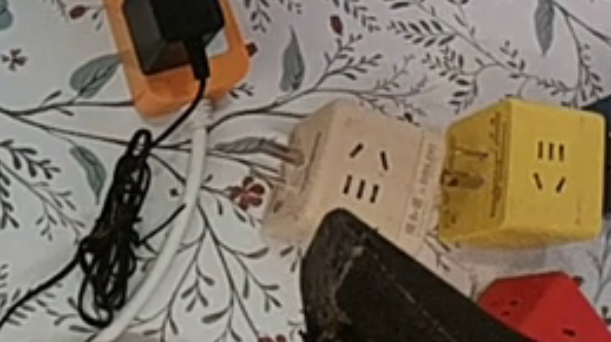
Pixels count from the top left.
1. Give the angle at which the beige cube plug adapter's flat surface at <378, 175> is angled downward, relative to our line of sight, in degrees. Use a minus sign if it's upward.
-10
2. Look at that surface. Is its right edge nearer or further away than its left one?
further away
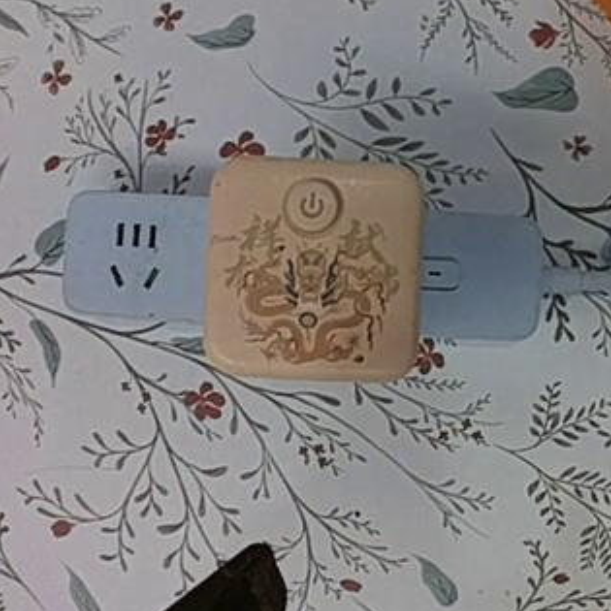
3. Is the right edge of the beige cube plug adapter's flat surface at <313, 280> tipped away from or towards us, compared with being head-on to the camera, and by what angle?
towards us by 6 degrees
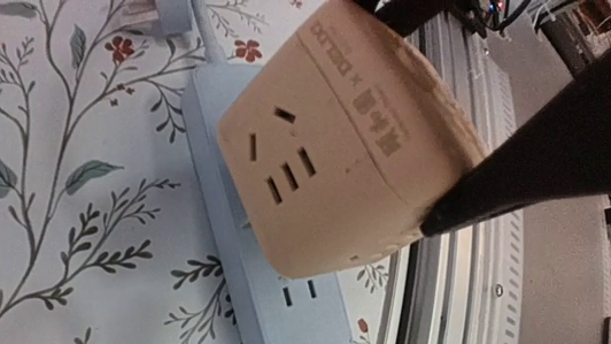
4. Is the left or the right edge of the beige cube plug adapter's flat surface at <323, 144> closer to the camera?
the right edge
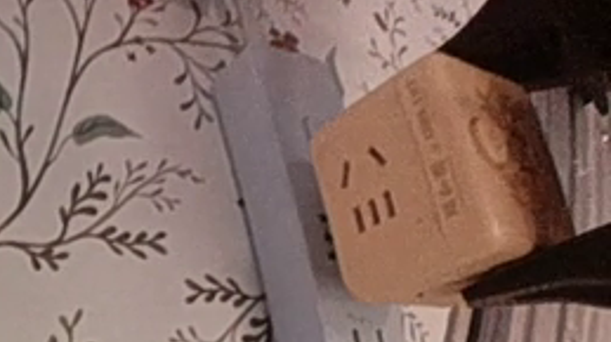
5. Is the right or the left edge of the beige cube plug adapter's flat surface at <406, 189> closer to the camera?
the right edge
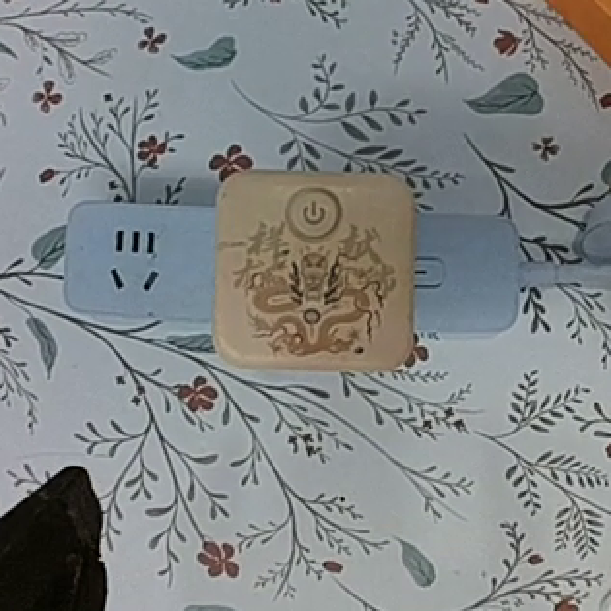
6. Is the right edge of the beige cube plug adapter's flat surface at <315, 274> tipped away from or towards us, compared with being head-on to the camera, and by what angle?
towards us by 2 degrees
